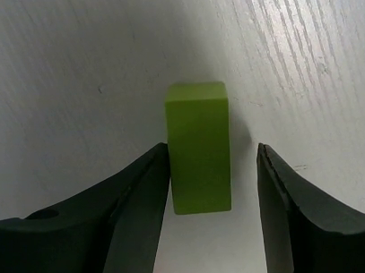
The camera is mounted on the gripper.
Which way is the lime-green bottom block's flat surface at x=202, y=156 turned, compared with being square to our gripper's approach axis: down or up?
up
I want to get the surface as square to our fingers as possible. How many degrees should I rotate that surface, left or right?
turn it 7 deg left
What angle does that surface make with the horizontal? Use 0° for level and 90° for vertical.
1 deg
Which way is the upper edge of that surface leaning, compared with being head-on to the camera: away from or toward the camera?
toward the camera
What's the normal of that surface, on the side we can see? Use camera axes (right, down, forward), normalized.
(-0.02, 0.36, -0.93)
